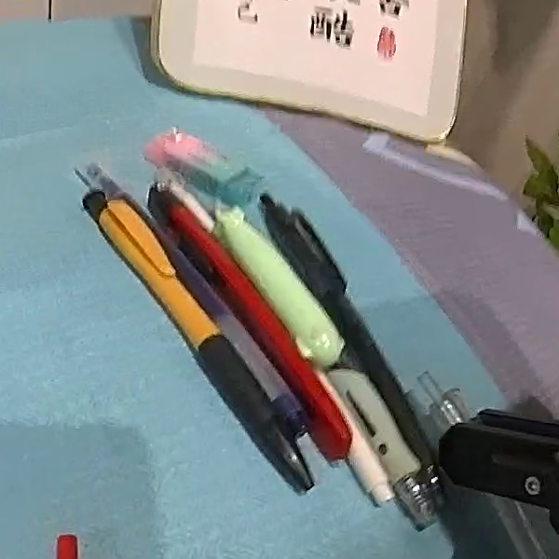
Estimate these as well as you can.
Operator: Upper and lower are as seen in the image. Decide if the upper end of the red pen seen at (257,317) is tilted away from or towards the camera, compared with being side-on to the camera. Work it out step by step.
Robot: Ends: upper (153,188); lower (351,454)
Axis, lower to upper (right, down, forward): [-0.55, -0.68, 0.49]
Result: away from the camera
